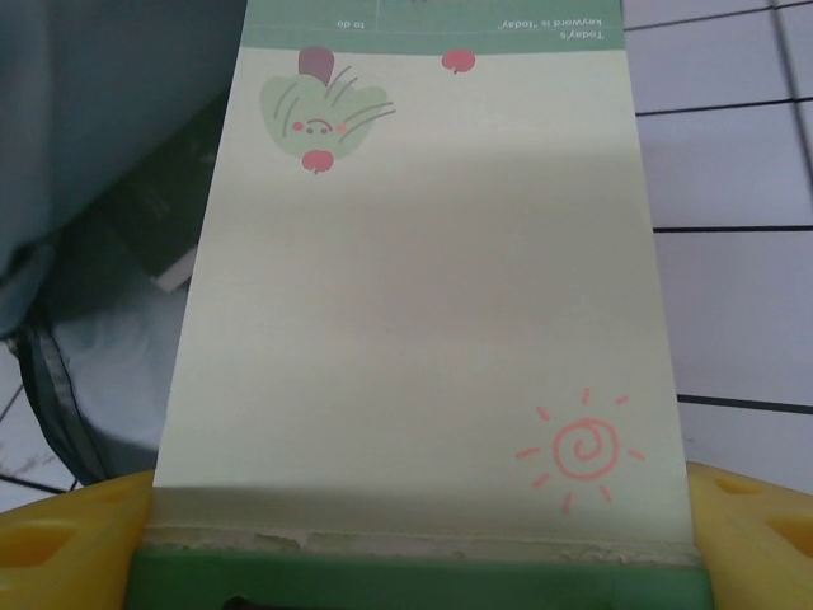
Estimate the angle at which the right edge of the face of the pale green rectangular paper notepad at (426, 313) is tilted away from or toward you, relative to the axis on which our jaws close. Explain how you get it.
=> Normal (right, down, forward): (-0.04, -0.39, -0.92)
Line between the fingertips: (1.00, -0.02, -0.01)
Result: 1 degree toward.
